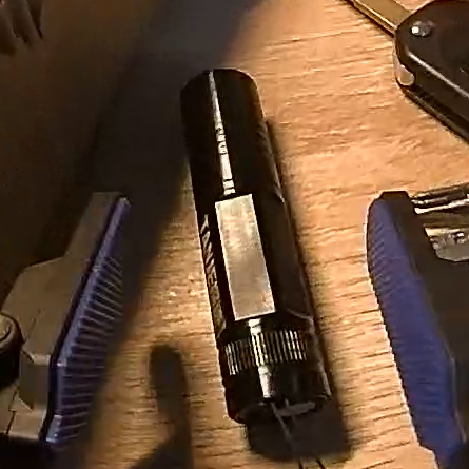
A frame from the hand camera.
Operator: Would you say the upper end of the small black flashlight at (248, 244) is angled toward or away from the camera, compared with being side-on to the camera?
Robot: Away from the camera.
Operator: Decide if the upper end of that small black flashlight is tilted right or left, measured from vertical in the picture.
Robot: Left.
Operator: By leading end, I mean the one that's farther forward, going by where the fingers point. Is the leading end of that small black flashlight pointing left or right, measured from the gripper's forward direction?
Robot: Left.
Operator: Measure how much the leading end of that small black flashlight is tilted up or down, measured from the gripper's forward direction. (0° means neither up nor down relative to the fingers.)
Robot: 28° up.
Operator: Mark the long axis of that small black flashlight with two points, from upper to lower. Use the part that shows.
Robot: (213, 69) and (285, 418)
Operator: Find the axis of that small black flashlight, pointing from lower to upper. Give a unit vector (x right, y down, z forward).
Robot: x=-0.16, y=-0.86, z=0.49
